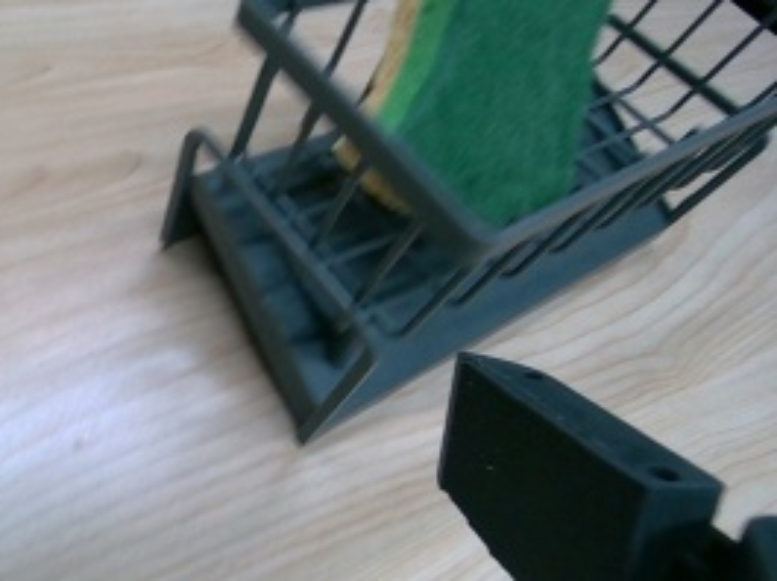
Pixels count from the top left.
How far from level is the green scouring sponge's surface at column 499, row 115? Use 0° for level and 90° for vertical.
41 deg
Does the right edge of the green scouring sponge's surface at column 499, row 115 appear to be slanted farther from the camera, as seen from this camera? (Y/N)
Y
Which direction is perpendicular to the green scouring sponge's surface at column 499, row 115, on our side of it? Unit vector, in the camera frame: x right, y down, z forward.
(0.66, 0.09, -0.75)
